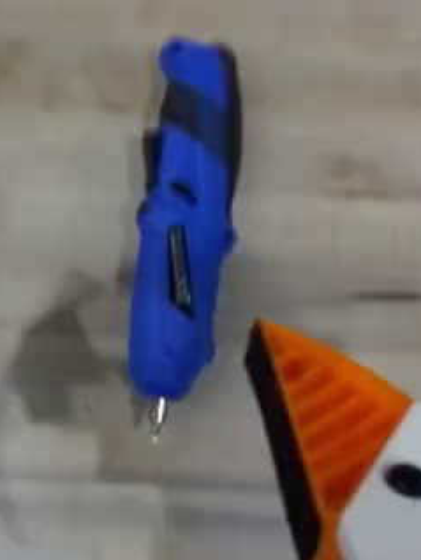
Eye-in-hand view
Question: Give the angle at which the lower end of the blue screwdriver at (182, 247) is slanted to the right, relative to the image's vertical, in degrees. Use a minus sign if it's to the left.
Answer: -7

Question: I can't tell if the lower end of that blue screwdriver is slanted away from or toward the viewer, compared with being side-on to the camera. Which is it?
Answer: Toward the viewer

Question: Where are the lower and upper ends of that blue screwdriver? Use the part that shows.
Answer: (157, 441) and (208, 40)

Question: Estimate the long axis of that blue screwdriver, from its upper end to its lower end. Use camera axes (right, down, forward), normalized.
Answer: [-0.12, 0.98, -0.14]

